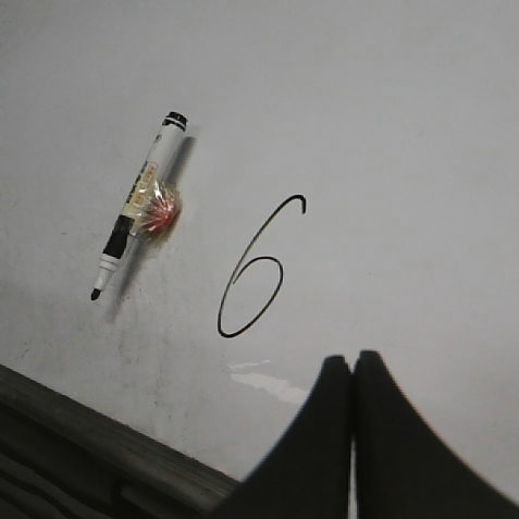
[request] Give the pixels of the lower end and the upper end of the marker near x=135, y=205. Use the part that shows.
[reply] x=90, y=299 and x=179, y=114
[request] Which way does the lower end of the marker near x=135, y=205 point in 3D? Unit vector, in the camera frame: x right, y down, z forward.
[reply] [-0.37, 0.92, -0.15]
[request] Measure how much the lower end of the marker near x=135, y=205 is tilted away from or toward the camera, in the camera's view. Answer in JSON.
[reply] {"direction": "toward", "degrees": 9}
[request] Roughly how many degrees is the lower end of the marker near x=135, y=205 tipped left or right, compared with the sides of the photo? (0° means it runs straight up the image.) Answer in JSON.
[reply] {"direction": "left", "degrees": 26}
